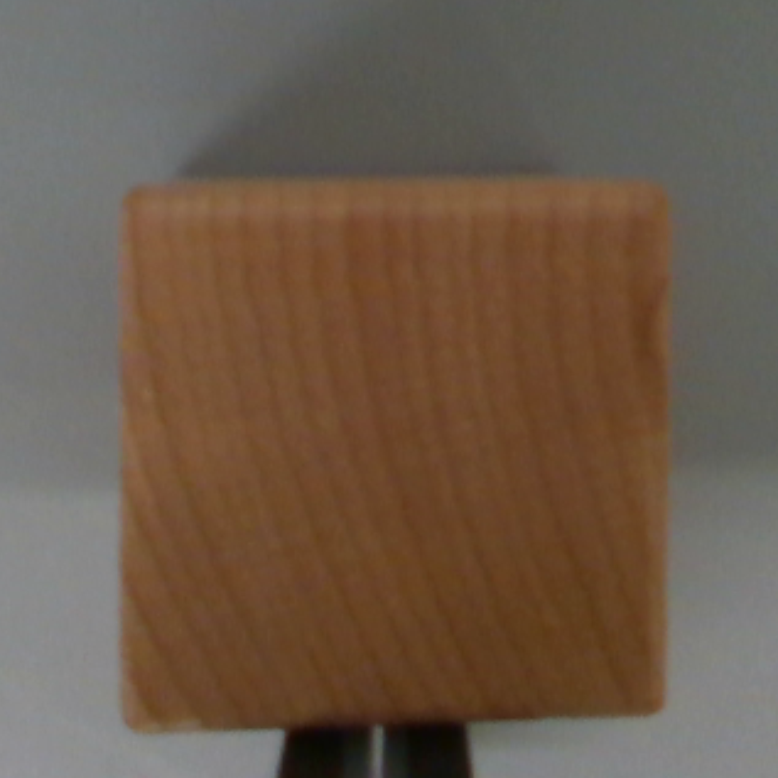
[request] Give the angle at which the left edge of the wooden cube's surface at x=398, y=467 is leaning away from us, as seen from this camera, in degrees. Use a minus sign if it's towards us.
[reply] -2
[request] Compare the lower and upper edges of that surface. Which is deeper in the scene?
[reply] Lower.
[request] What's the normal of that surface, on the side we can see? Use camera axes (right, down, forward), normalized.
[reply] [0.03, 0.23, -0.97]
